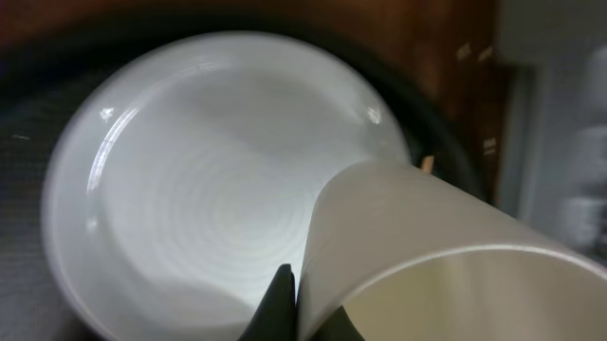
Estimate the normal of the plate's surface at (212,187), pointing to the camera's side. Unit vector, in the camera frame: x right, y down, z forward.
(0.28, 0.23, -0.93)
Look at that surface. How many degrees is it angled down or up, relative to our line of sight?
17 deg down
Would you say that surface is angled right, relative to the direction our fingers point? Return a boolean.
true
